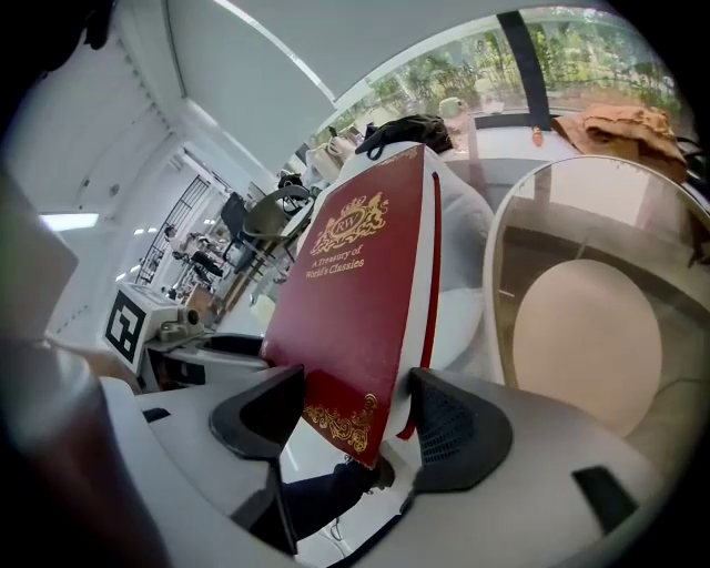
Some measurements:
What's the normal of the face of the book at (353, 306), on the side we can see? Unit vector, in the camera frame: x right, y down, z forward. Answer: [-0.62, -0.41, -0.67]
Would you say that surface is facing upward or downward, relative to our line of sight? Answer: up
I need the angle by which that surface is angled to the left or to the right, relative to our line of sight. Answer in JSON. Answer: {"direction": "left", "degrees": 42}
